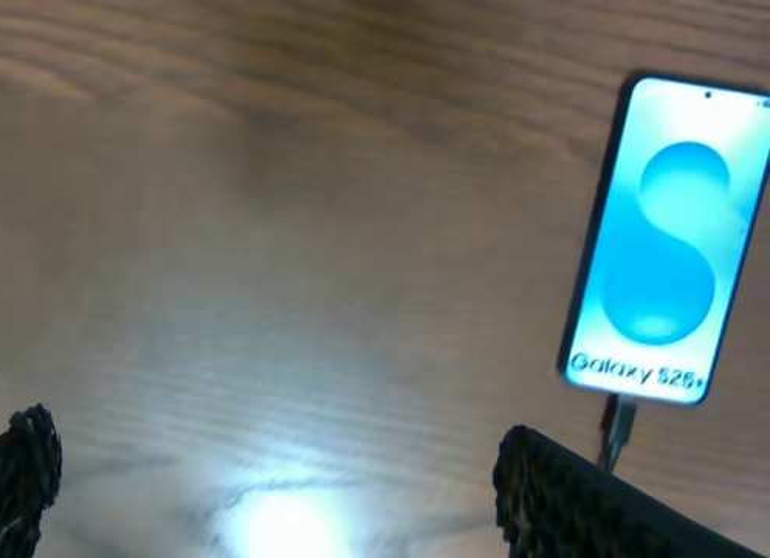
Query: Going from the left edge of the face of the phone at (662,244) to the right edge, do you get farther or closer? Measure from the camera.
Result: farther
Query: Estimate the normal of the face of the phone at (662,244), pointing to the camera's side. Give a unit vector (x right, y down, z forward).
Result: x=0.17, y=0.11, z=-0.98
